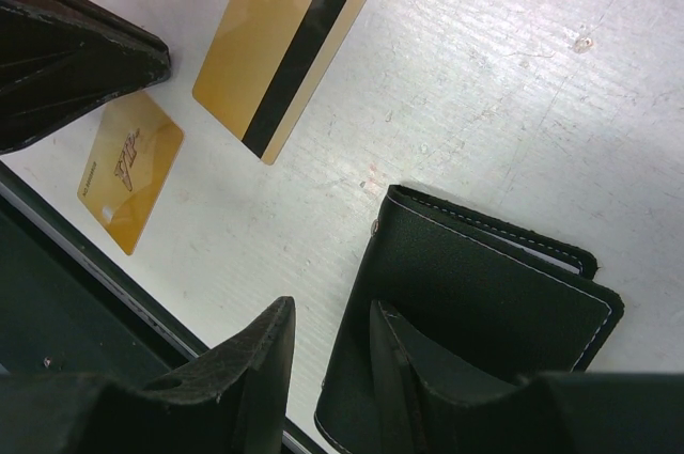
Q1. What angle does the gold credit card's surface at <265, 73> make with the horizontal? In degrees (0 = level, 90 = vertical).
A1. 0°

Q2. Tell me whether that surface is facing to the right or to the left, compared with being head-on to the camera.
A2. Left

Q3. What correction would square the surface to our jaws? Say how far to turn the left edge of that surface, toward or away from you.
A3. Turn it 28° toward me

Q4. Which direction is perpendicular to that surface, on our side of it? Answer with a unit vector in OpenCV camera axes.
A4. (-0.46, 0.17, -0.87)

